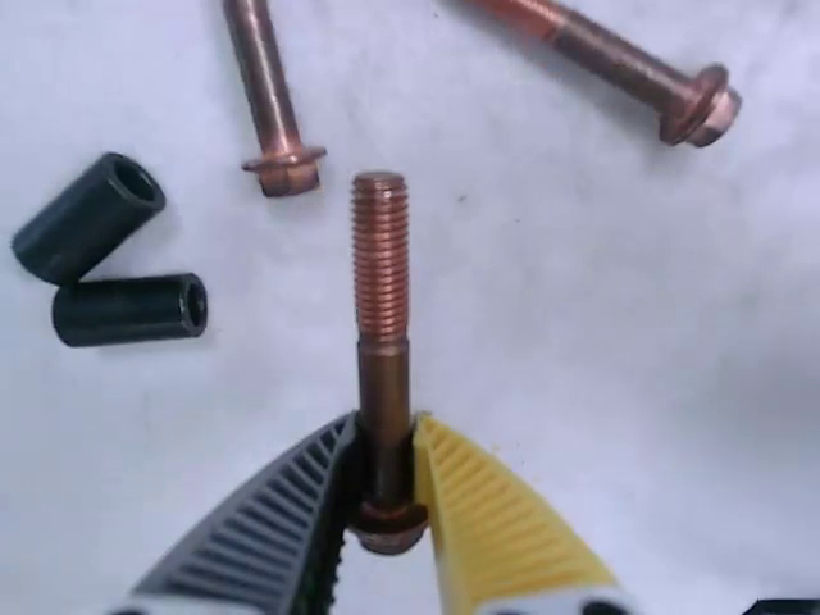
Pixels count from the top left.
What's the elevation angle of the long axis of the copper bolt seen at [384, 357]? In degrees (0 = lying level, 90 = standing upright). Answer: 13 degrees.
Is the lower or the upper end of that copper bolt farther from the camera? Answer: The lower end.
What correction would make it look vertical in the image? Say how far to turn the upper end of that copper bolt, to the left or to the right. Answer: Turn it 2 degrees to the right.
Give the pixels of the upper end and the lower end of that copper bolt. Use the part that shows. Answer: [378, 172] and [391, 554]
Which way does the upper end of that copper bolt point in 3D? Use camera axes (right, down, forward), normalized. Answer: x=-0.02, y=-0.97, z=-0.25
